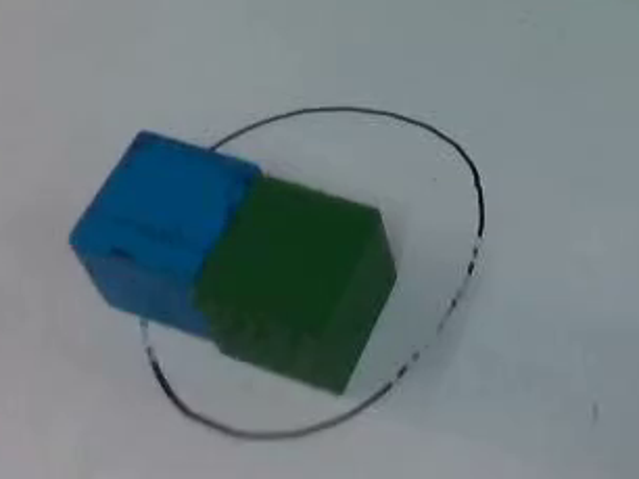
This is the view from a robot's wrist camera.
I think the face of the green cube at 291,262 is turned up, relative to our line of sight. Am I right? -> Yes.
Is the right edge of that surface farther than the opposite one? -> No.
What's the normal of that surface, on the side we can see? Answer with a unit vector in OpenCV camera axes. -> x=-0.11, y=-0.45, z=-0.89
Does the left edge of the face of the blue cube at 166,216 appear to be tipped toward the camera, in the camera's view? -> No.
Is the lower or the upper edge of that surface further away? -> The upper edge.
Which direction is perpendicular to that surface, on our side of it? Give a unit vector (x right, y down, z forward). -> x=-0.20, y=-0.48, z=-0.86
